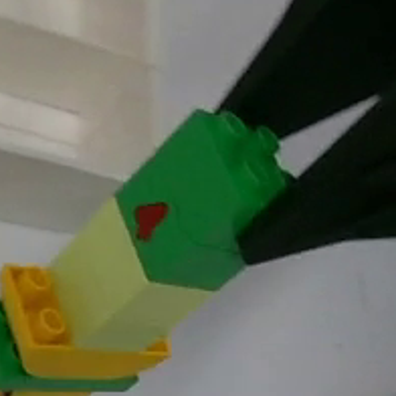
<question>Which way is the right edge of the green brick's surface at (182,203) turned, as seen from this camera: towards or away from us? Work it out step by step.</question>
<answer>Normal (right, down, forward): x=-0.64, y=-0.15, z=-0.76
Result: towards</answer>
